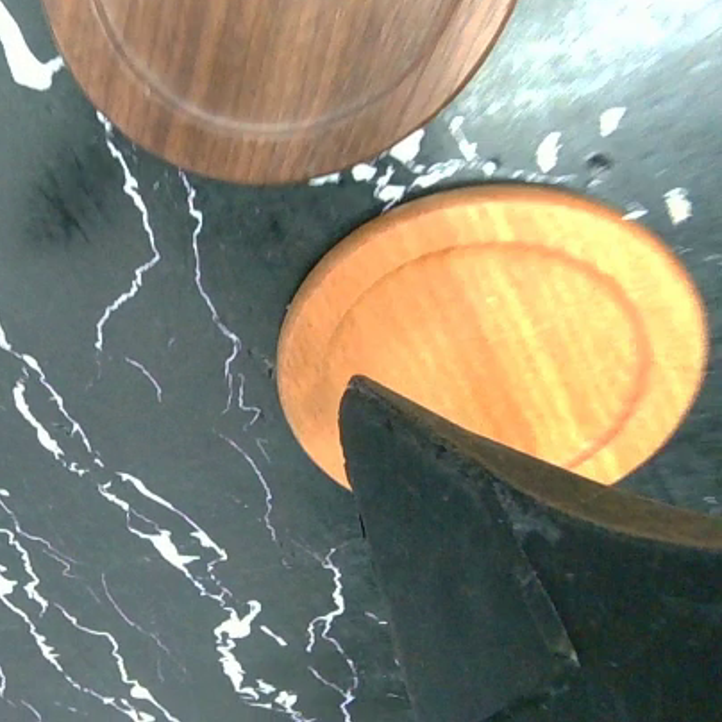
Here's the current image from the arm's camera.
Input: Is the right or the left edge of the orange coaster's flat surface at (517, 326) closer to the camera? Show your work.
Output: Normal (right, down, forward): x=0.08, y=0.55, z=-0.83
Result: Left.
